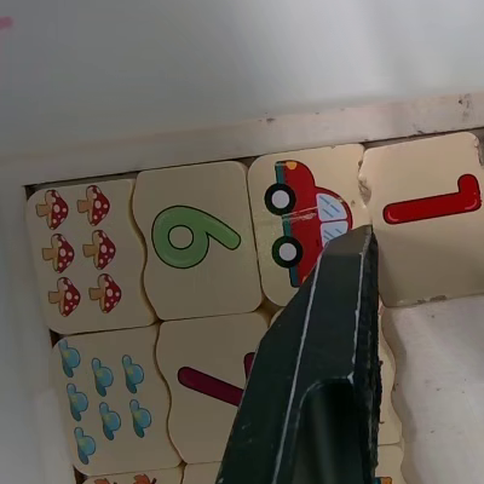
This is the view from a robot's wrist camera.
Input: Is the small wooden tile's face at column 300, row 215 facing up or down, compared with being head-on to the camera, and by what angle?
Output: 5° down
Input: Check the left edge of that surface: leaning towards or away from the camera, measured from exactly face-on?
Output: away
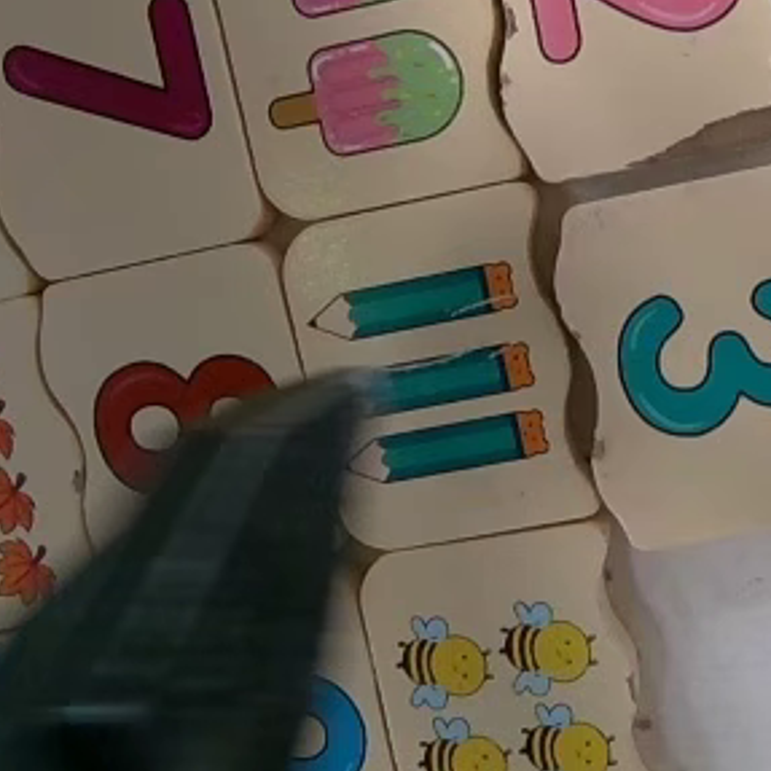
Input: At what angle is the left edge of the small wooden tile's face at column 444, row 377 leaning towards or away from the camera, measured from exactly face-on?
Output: 13° away
